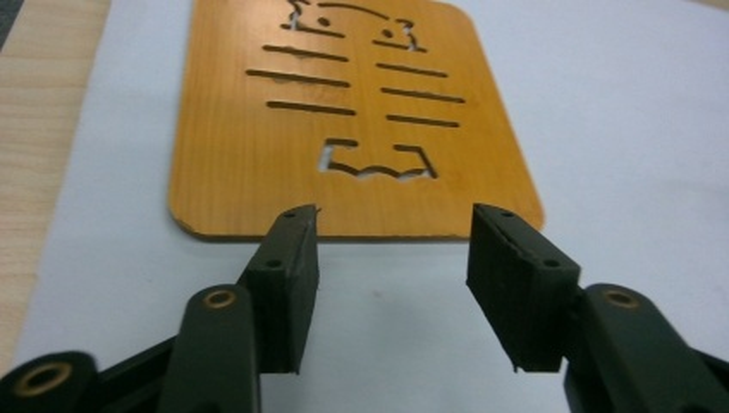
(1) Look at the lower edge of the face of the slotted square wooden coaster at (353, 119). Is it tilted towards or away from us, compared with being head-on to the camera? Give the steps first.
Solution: Normal (right, down, forward): x=0.28, y=-0.46, z=-0.84
Result: Towards us.
